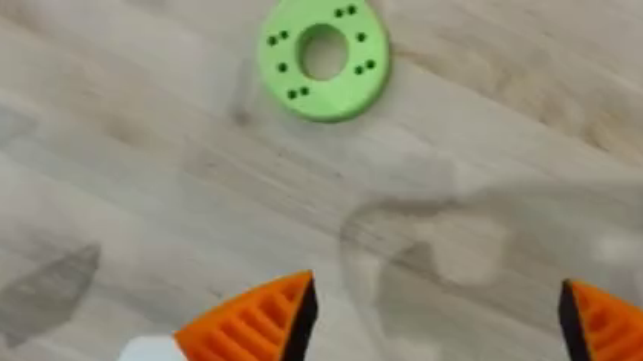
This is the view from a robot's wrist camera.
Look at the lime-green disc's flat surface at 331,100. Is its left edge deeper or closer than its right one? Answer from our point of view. Deeper
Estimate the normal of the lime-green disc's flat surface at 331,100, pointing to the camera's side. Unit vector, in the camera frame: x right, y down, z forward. (-0.22, -0.04, -0.98)
